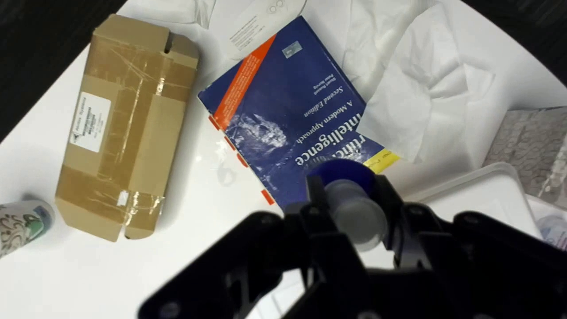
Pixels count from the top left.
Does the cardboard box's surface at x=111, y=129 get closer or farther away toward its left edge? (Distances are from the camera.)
Farther away
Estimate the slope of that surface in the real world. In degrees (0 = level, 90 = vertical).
7°
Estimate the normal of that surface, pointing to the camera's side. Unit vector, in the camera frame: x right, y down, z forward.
(-0.16, 0.07, -0.98)
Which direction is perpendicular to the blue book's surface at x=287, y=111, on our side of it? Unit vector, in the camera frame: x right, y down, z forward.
(-0.04, 0.08, -1.00)
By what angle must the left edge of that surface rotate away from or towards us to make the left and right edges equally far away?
Turn it 2° towards us
